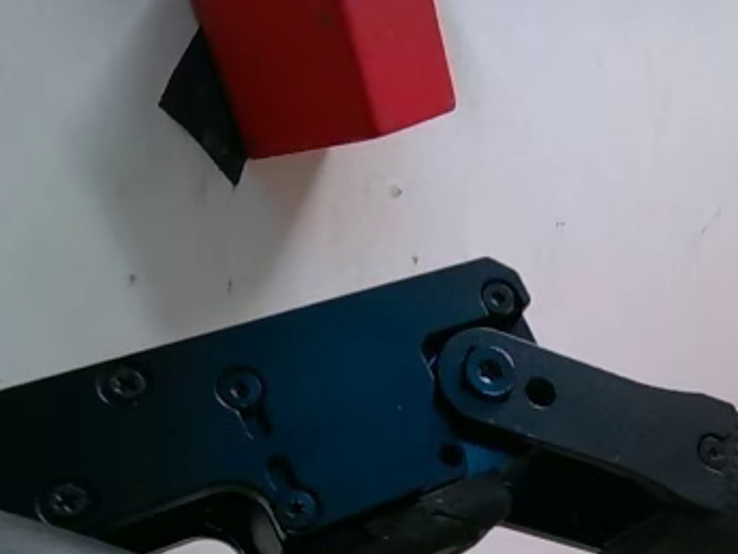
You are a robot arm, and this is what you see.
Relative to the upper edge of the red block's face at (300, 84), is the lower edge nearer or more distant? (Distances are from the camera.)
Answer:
More distant.
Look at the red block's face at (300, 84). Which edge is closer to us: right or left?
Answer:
The right edge.
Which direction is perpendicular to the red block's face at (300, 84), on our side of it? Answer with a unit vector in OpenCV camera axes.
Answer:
[-0.60, 0.35, -0.72]
